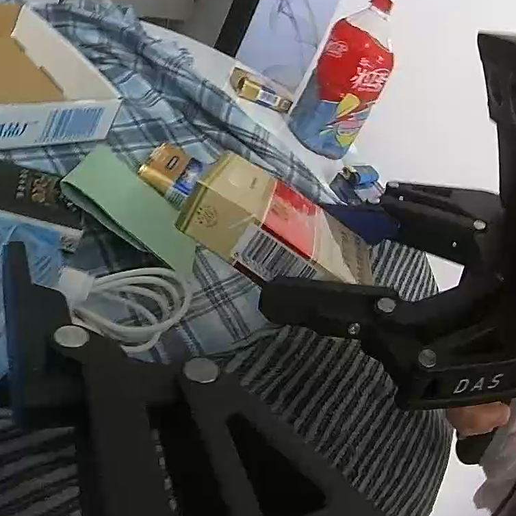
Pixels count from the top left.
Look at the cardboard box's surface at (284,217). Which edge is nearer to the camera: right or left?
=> left
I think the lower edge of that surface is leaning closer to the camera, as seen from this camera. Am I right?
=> yep
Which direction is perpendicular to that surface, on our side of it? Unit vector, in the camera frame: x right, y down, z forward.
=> [0.57, -0.69, -0.45]
